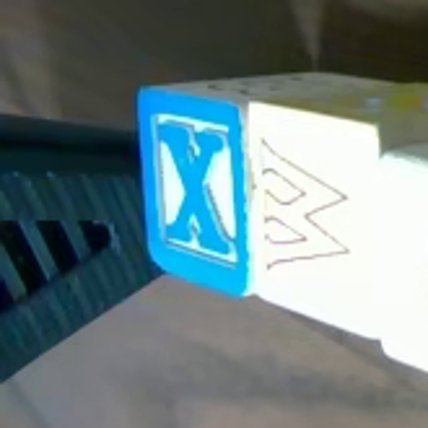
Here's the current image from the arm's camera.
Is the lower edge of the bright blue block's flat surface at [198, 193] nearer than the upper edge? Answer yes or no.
No.
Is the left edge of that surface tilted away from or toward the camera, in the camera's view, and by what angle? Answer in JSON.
{"direction": "away", "degrees": 64}
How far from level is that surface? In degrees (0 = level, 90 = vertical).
0 degrees.
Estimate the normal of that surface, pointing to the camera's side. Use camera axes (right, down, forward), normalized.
[-0.88, 0.19, -0.44]
